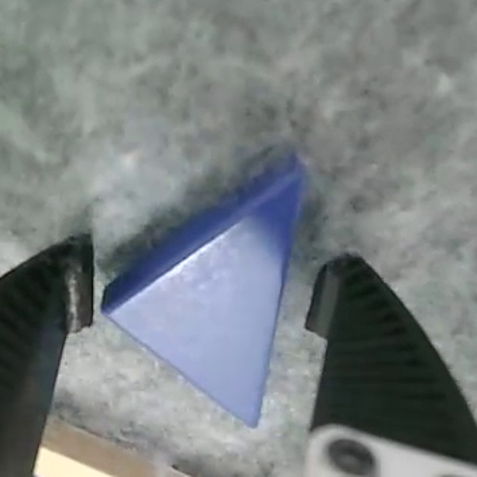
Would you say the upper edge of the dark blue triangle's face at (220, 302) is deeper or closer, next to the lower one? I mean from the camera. closer
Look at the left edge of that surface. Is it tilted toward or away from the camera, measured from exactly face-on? toward the camera
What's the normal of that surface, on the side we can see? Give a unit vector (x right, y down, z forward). [0.15, 0.61, -0.78]
